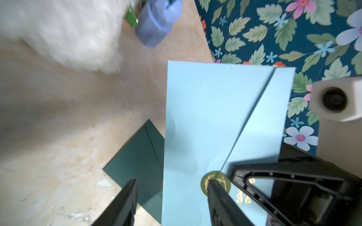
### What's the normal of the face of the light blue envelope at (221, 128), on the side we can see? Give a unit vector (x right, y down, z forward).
[-0.01, 0.12, -0.99]

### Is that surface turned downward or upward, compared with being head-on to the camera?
downward

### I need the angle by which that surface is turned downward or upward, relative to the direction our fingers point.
20° upward

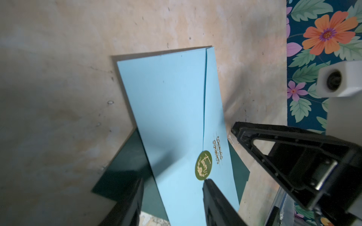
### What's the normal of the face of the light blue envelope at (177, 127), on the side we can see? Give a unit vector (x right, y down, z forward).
[0.65, 0.06, -0.76]

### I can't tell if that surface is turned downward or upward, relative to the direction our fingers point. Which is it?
upward

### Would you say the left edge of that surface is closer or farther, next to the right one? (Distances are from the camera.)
closer

